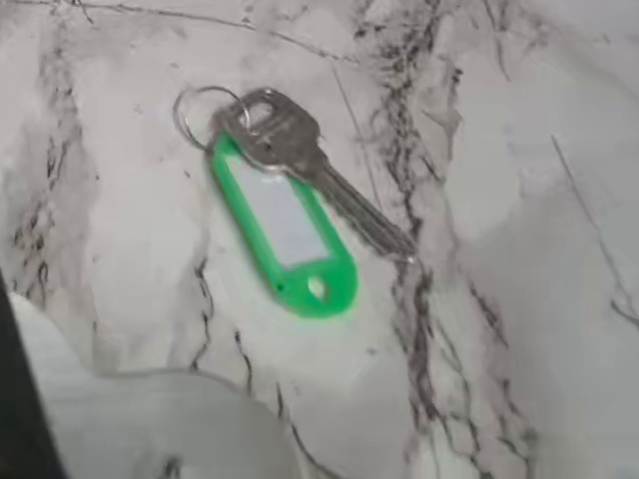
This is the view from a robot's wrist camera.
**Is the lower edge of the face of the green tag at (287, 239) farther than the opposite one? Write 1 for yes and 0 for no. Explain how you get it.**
Normal (right, down, forward): [0.14, -0.39, -0.91]
Result: 0

